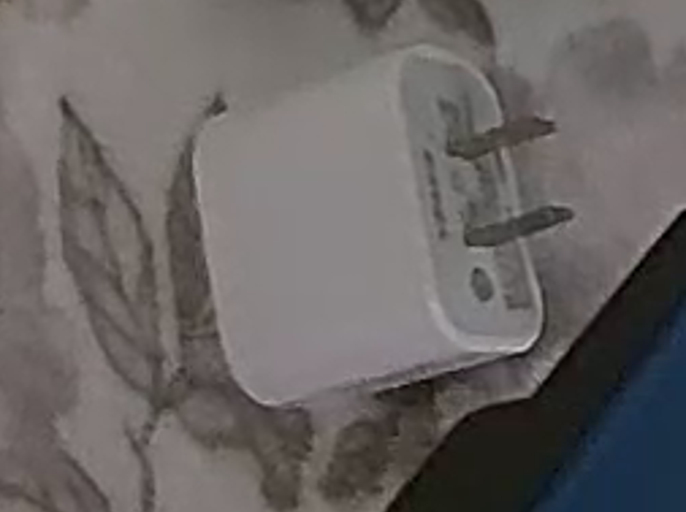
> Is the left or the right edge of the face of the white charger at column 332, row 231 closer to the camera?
right
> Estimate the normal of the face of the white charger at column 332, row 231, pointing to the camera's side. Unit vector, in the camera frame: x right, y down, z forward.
(-0.65, -0.02, -0.76)
